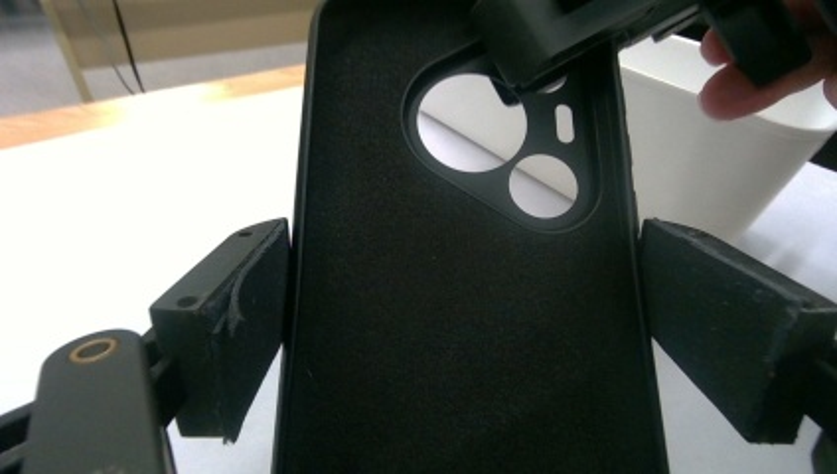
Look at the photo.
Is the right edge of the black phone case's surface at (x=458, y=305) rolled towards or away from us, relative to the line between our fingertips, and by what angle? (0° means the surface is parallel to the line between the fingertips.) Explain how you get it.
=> Normal (right, down, forward): (0.02, -0.28, -0.96)
Line between the fingertips: (1.00, 0.00, 0.00)
Result: 1 degree away.
